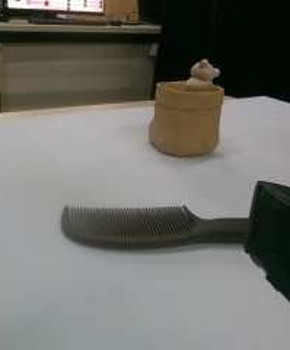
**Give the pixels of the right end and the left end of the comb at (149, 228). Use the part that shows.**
(248, 232) and (61, 224)

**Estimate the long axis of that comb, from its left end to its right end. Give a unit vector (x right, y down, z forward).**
x=0.99, y=0.03, z=0.12

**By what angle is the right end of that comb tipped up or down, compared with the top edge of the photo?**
2° down.

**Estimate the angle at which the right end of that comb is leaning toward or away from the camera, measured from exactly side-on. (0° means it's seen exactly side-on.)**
8° away.

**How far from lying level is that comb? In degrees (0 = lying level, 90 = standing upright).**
5°.

